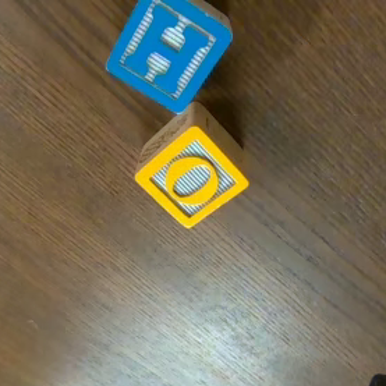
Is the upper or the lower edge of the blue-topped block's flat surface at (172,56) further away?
Lower.
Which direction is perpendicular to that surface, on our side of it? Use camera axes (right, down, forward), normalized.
[-0.02, 0.45, -0.89]
